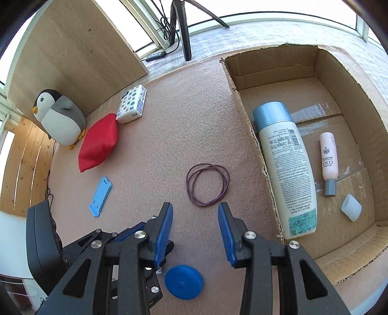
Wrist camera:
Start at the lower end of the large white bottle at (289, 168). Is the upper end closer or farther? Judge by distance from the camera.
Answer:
farther
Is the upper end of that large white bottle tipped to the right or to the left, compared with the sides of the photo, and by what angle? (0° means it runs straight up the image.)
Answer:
14 degrees left
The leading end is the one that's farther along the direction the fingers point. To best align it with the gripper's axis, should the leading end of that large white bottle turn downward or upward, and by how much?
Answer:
turn it 60 degrees down
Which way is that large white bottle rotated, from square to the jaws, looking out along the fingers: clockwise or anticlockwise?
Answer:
anticlockwise
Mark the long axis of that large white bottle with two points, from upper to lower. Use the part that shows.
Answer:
(265, 103) and (299, 237)
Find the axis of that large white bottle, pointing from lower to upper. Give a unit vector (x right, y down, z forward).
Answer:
x=-0.13, y=-0.93, z=0.34
